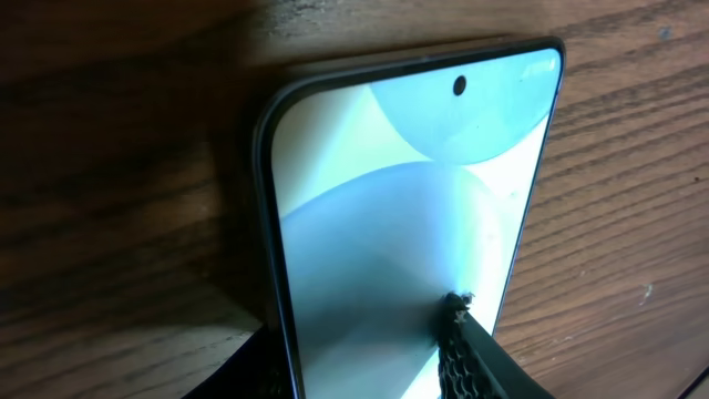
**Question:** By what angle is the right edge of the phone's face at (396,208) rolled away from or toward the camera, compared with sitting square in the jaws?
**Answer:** 23° away.

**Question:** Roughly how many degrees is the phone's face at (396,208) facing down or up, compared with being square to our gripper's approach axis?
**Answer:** 1° down.

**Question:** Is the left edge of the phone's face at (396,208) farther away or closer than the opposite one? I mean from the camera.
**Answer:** Closer.

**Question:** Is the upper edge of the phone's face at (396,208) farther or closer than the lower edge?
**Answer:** Closer.

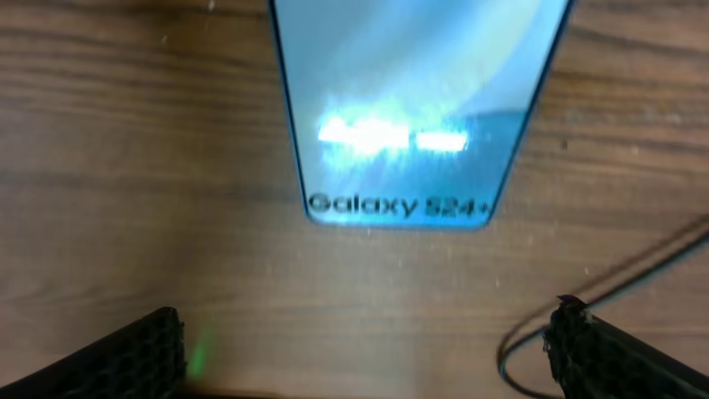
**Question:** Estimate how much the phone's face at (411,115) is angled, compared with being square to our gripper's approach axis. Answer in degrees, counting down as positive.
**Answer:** 19

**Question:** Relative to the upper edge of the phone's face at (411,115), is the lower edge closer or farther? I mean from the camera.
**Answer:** Farther.

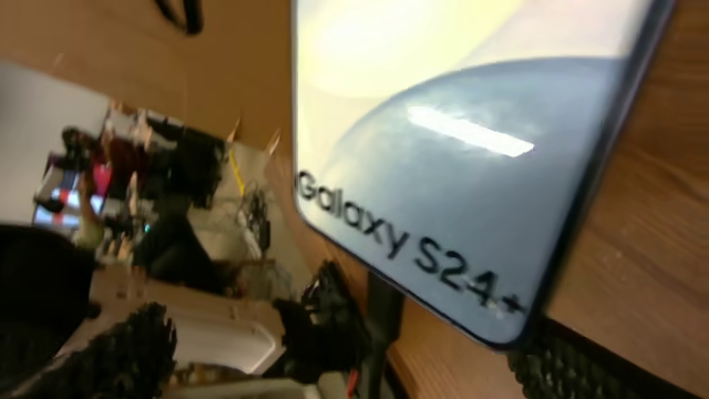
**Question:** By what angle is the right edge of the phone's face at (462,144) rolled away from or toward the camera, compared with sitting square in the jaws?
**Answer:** 46° toward.

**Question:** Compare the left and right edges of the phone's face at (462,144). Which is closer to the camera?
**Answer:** Right.

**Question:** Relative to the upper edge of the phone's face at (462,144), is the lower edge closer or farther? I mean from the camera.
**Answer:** Farther.

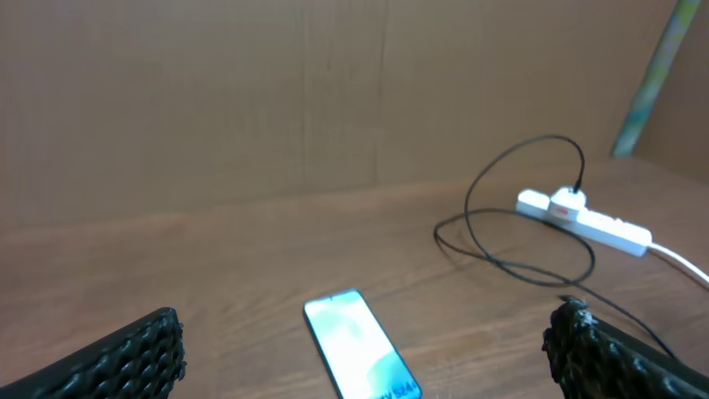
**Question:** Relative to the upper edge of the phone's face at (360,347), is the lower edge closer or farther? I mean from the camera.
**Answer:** Closer.

